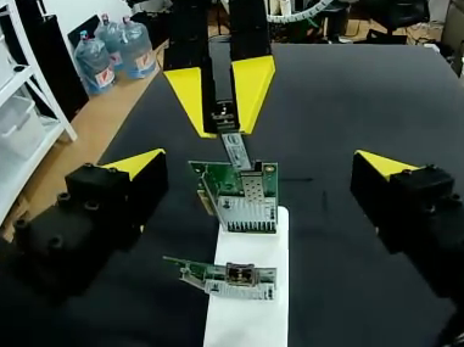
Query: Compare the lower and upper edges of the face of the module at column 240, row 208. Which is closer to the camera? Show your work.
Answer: Normal (right, down, forward): [-0.10, 0.81, -0.58]
Result: Upper.
